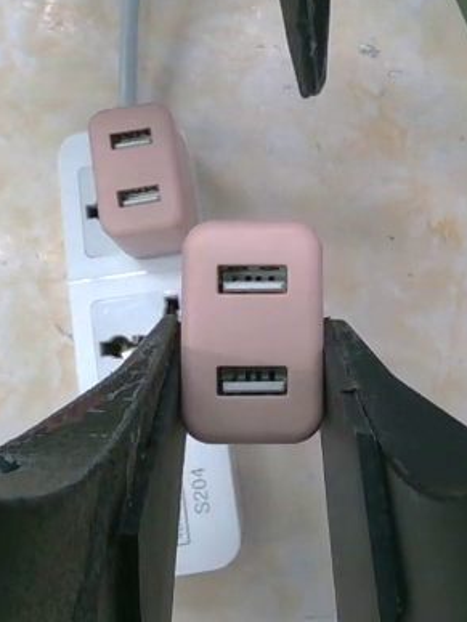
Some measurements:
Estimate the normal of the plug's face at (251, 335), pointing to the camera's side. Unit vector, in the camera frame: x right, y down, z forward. (-0.04, -0.05, -1.00)
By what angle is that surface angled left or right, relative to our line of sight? Left by 1 degree.
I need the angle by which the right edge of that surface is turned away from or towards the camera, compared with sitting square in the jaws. Away from the camera by 1 degree.
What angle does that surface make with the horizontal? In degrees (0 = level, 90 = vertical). 3 degrees.
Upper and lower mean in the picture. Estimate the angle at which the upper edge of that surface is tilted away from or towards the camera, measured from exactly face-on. Away from the camera by 1 degree.
